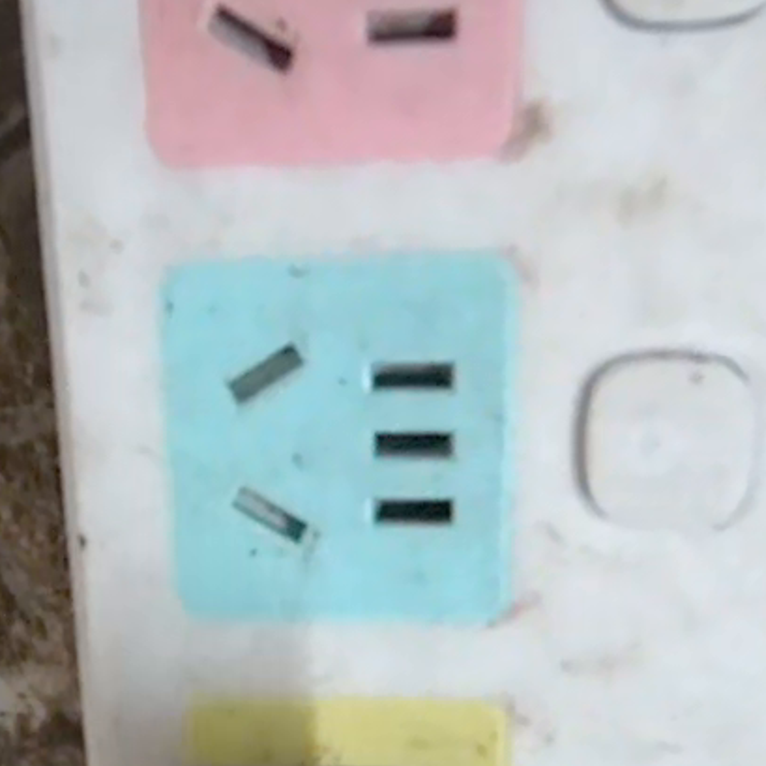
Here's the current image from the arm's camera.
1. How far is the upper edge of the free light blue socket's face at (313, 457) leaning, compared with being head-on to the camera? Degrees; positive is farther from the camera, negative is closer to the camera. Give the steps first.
Normal (right, down, forward): (-0.05, 0.20, -0.98)
Result: -15
